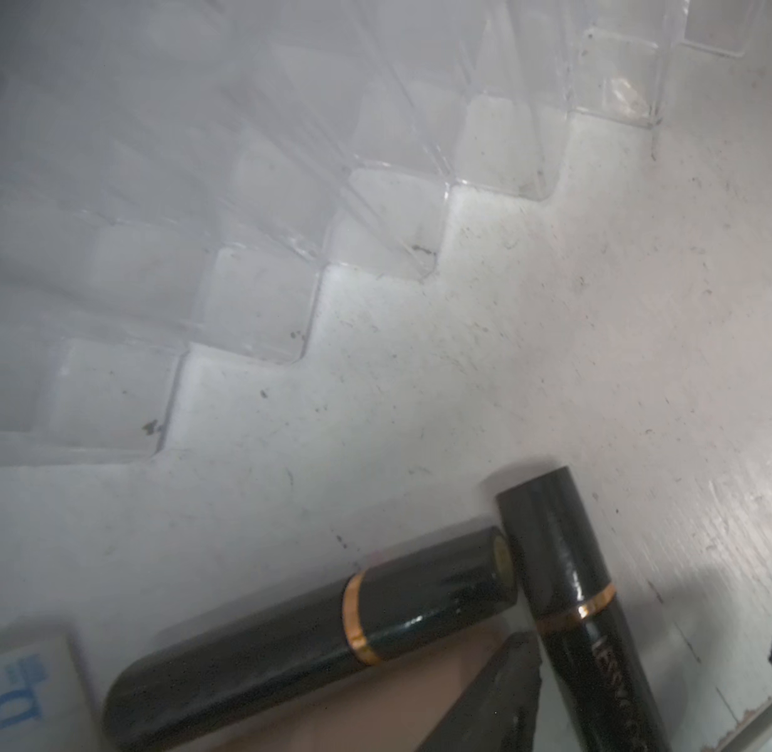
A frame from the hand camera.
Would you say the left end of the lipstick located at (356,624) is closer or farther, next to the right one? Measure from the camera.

Farther

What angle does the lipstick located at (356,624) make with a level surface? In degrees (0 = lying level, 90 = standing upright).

1 deg

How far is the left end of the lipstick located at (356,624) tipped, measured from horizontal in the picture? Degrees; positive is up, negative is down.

-23

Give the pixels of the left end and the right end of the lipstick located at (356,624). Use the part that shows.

(103,730) and (511,560)

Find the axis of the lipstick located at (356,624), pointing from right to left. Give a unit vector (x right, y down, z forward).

(-0.88, 0.33, 0.34)

